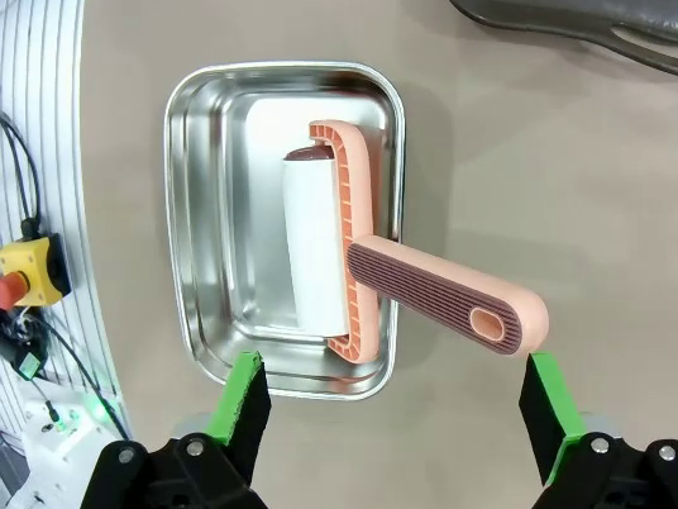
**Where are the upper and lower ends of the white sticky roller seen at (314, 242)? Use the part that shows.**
(309, 147) and (322, 337)

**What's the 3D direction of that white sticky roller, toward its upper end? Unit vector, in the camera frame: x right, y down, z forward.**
[-0.05, -0.96, -0.26]

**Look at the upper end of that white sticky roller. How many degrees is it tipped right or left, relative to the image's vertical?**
left by 4 degrees

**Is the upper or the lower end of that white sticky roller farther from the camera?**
the lower end

